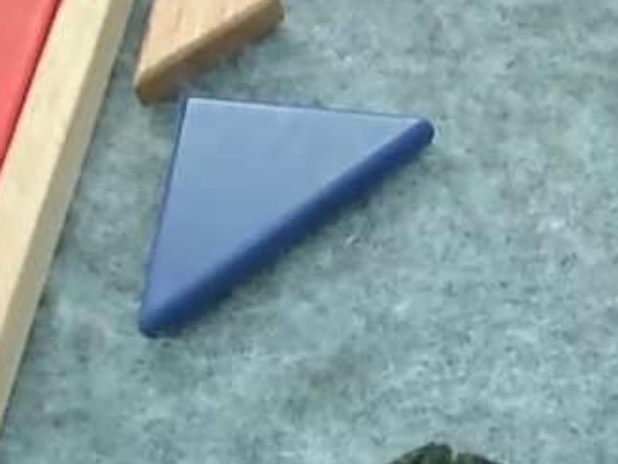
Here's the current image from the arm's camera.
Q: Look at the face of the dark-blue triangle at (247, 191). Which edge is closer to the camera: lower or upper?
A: lower
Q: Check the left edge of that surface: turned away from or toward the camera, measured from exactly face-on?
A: away
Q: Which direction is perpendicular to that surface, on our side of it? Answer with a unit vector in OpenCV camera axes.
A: x=-0.16, y=-0.39, z=-0.91
